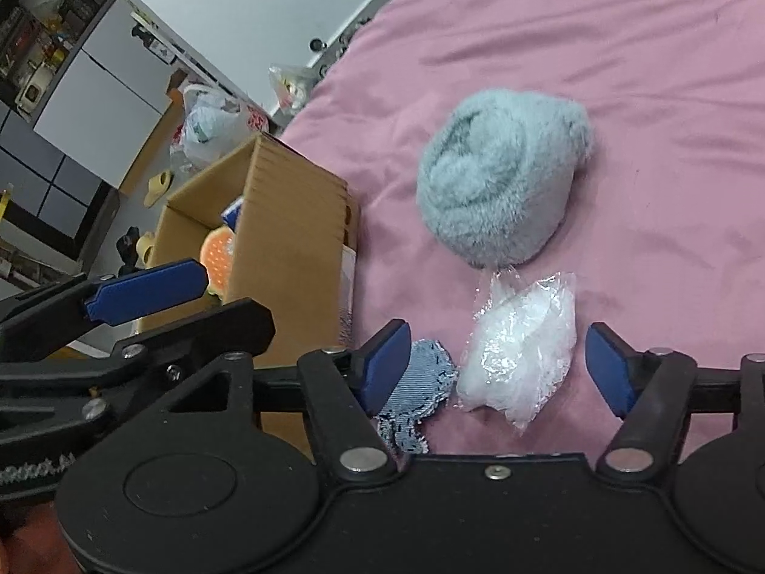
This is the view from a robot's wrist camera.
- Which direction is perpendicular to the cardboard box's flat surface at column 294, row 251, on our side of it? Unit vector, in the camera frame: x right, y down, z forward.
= x=0.67, y=-0.22, z=-0.71
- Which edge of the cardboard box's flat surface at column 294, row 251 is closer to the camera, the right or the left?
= left
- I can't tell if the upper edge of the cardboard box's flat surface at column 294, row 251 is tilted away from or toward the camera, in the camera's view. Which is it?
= away
